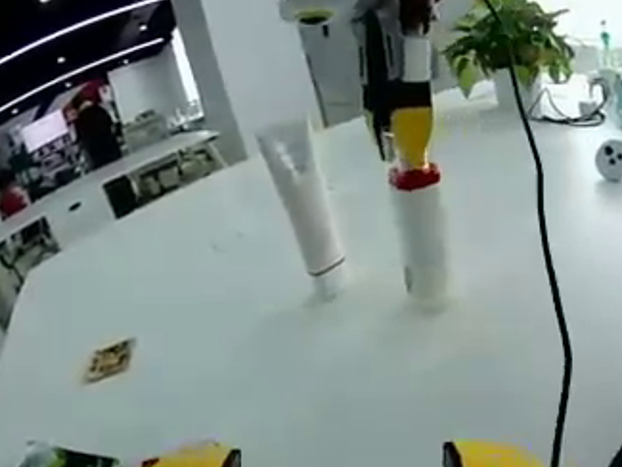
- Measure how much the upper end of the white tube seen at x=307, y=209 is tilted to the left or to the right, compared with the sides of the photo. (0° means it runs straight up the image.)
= 18° to the left
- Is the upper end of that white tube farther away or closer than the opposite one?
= closer
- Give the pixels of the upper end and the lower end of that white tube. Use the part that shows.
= x=280, y=123 and x=335, y=295
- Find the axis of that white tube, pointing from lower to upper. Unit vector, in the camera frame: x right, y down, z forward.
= (-0.29, -0.88, -0.37)
